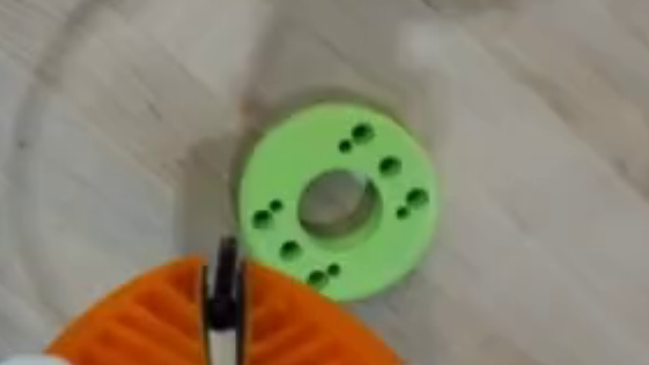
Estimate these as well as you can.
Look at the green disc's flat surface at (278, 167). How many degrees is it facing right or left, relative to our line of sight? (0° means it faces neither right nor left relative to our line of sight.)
4 degrees right

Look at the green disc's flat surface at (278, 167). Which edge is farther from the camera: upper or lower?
The lower edge

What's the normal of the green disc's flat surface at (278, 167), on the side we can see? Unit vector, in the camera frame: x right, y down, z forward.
(0.13, 0.24, -0.96)

